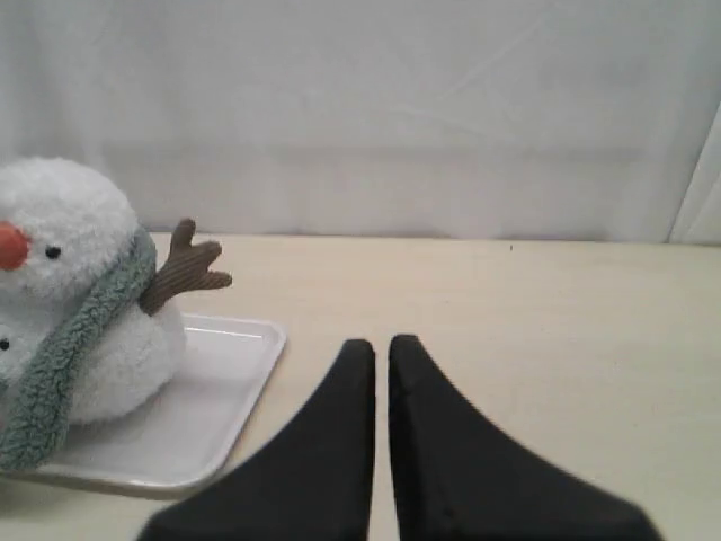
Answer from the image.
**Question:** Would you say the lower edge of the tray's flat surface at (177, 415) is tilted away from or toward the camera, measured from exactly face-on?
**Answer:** Toward

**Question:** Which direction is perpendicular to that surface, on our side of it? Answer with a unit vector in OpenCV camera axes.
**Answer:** x=0.02, y=-0.89, z=-0.46

